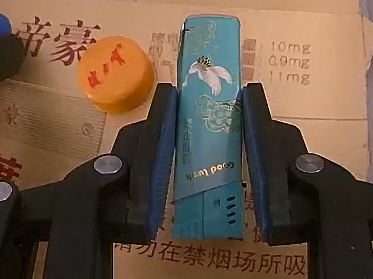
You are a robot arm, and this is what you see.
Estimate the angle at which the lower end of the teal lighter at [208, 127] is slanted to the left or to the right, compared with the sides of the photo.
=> 2 degrees to the left
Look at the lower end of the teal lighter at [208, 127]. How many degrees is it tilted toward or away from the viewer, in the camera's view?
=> 15 degrees toward the viewer
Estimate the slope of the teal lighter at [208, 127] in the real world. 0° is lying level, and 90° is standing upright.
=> 4 degrees
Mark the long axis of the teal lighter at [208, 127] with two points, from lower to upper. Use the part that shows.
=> [203, 238] and [213, 15]
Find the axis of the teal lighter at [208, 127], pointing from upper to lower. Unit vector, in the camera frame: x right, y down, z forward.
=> x=-0.06, y=0.98, z=-0.20
